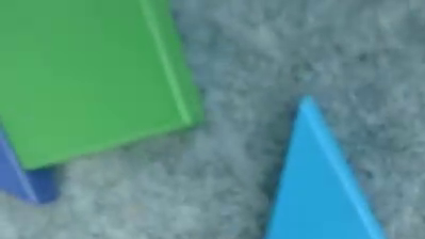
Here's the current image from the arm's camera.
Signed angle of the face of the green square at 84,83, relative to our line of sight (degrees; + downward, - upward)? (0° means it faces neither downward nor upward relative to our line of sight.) 6
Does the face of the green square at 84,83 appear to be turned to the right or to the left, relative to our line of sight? Left
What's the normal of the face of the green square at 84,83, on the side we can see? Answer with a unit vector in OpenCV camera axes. (-0.27, 0.14, -0.95)
